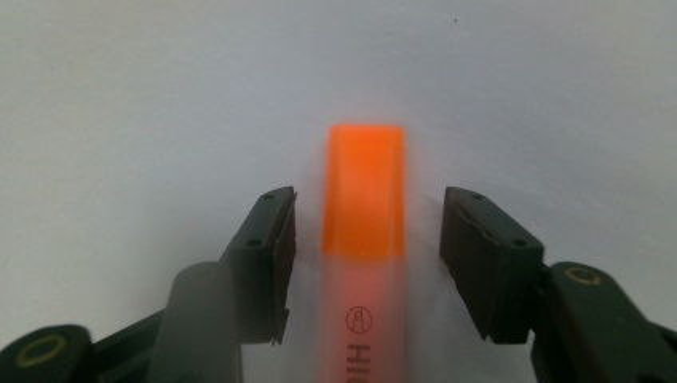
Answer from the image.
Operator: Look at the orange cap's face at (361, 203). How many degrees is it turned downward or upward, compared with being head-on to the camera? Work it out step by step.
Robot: Normal (right, down, forward): x=-0.12, y=-0.23, z=-0.97
Result: 11 degrees up
